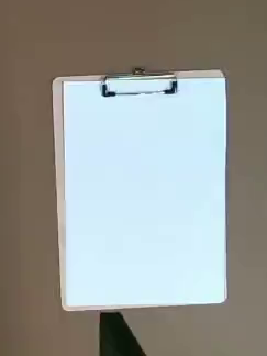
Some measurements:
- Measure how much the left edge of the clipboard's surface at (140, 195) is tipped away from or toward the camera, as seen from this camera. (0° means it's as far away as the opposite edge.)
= Toward the camera by 18 degrees
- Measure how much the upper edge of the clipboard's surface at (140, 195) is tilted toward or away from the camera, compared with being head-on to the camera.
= Toward the camera by 7 degrees
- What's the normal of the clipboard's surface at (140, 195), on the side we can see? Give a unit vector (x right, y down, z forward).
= (0.29, 0.09, -0.95)
